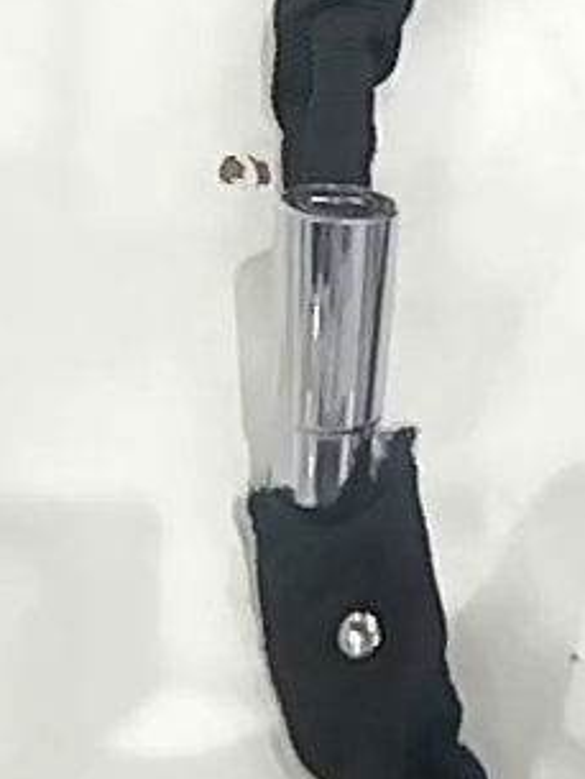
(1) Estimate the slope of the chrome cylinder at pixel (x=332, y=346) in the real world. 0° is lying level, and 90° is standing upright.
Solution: 28 degrees
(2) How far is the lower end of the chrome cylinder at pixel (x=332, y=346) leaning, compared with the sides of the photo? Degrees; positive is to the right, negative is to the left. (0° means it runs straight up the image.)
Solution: -1
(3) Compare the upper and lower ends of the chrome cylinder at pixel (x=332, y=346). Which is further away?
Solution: the lower end
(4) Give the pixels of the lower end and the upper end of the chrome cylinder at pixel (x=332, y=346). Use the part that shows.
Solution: (x=329, y=507) and (x=335, y=186)
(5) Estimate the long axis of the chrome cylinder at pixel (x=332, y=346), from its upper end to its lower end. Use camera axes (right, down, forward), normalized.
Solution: (-0.01, 0.95, 0.31)
